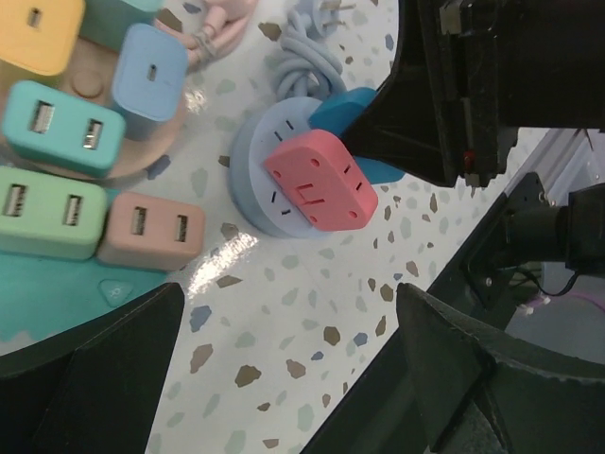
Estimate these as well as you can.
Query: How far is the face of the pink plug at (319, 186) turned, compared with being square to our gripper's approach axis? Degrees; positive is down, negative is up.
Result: 11
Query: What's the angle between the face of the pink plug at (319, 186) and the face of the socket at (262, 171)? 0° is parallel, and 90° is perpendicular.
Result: 84 degrees
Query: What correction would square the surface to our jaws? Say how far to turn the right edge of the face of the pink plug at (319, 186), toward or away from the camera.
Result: turn it away from the camera by 30 degrees
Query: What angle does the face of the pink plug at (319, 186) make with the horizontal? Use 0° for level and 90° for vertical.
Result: 85 degrees
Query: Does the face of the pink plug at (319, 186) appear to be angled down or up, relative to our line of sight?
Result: down
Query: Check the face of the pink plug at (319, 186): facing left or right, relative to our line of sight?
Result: left
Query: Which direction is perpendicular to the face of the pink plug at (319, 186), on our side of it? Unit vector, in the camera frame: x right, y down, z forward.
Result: [-0.51, 0.73, -0.45]
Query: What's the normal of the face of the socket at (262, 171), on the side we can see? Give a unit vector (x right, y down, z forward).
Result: [0.59, 0.04, -0.81]
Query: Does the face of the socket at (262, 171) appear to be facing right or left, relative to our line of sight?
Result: right
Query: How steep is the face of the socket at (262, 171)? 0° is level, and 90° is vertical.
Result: 7 degrees
